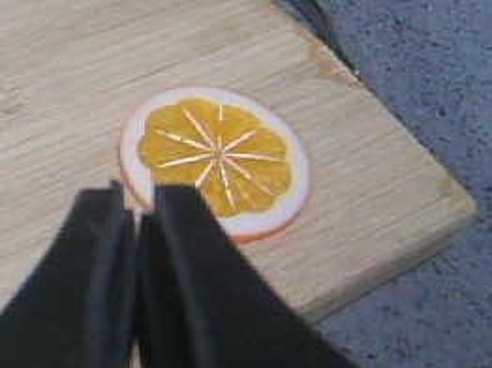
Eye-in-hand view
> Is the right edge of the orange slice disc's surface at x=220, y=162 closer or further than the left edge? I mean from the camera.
Further.
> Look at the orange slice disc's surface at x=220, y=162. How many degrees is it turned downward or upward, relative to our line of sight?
Up by 38 degrees.
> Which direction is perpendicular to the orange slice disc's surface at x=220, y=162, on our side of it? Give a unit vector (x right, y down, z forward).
(0.22, -0.58, -0.78)
